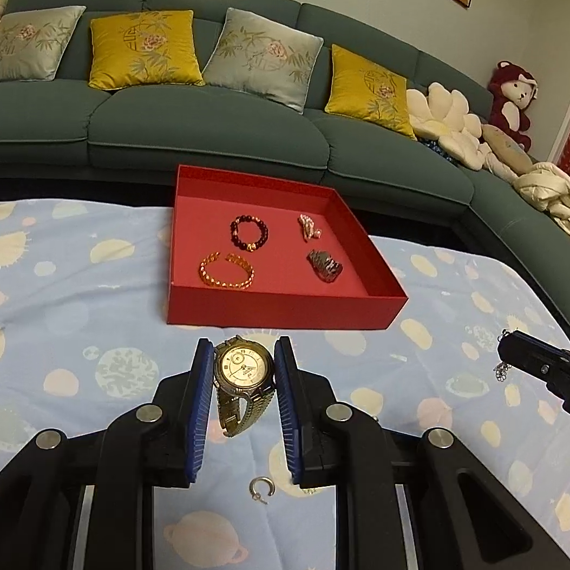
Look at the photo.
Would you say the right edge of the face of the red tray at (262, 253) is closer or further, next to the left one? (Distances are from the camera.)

Further.

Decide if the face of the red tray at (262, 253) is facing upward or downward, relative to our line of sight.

Up.

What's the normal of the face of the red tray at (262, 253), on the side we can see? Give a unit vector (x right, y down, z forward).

[0.30, -0.71, -0.63]

